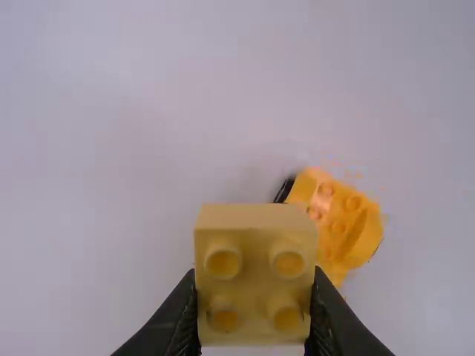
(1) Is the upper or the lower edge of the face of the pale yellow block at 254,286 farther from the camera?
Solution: lower
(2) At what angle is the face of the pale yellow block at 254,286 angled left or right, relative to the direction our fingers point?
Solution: left by 1 degree
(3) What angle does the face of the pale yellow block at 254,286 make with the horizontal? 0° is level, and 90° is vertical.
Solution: 8 degrees
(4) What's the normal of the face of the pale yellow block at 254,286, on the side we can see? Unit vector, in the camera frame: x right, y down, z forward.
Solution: (-0.04, 0.13, -0.99)
